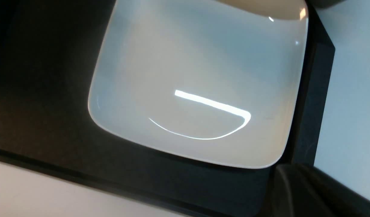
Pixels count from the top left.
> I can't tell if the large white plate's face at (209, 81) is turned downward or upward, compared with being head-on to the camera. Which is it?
upward
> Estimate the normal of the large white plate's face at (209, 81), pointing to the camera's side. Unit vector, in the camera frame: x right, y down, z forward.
(0.02, -0.19, -0.98)
